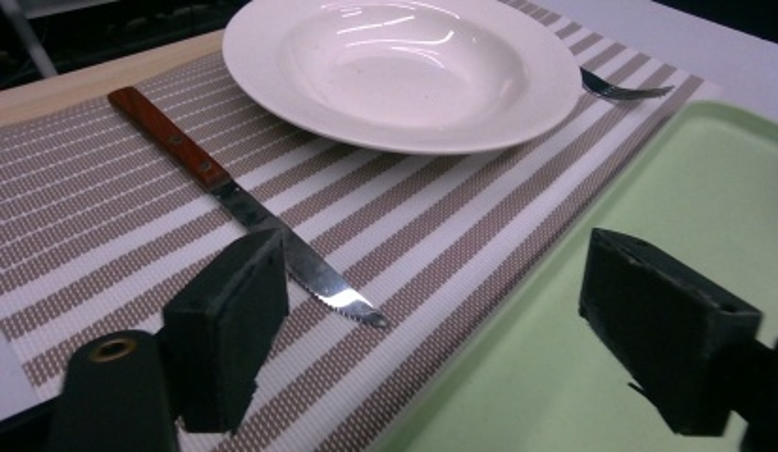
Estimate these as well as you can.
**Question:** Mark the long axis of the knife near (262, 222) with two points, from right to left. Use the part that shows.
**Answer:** (381, 333) and (117, 88)

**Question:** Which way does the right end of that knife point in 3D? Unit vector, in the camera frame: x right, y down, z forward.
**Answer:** [0.73, 0.59, -0.33]

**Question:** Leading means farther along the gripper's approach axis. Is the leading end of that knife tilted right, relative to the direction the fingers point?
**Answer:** No.

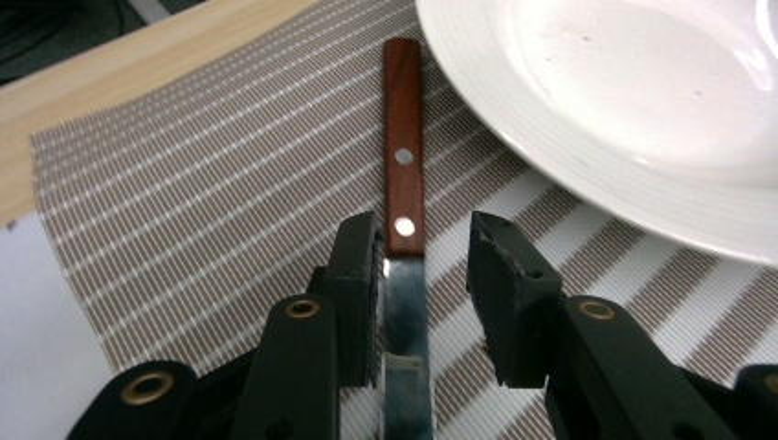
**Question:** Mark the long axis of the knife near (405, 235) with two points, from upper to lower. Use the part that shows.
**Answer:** (401, 39) and (409, 439)

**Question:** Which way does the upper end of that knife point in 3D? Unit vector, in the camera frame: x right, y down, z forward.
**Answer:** [0.00, -0.93, 0.37]

